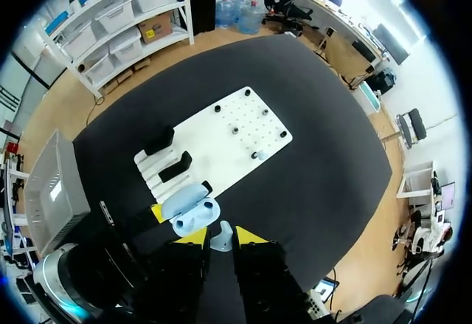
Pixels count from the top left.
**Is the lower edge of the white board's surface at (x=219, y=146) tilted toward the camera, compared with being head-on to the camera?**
Yes.

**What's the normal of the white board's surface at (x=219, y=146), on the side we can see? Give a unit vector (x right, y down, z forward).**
[0.12, -0.22, -0.97]

